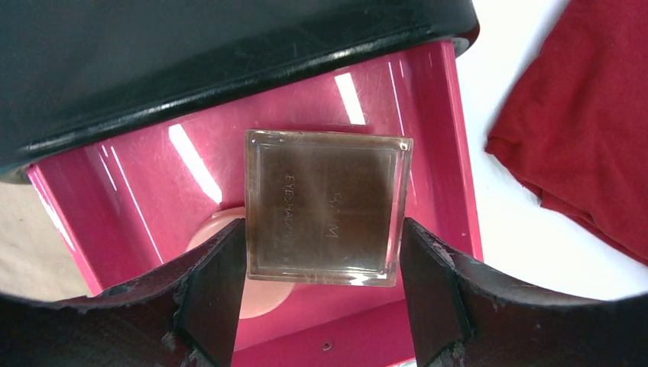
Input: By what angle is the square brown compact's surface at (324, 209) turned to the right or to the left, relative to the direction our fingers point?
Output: 1 degree right
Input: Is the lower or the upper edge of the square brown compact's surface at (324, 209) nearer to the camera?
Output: upper
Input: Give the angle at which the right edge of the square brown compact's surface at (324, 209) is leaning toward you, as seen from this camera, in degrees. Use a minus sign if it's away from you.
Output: 0
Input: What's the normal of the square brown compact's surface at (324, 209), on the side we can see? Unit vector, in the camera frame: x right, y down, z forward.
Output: x=0.00, y=0.24, z=-0.97
